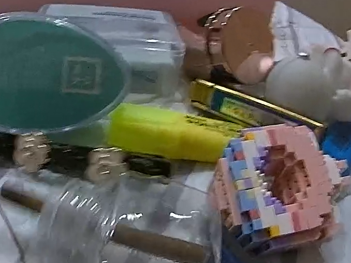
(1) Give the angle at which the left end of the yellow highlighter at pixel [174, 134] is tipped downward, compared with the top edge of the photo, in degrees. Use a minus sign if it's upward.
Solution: -8
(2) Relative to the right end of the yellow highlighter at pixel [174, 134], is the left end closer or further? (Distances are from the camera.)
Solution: Closer.
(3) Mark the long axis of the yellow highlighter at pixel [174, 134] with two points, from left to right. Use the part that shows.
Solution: [108, 125] and [241, 144]
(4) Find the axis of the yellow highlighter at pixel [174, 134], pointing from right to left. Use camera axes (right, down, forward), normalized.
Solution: [-0.95, -0.13, -0.28]
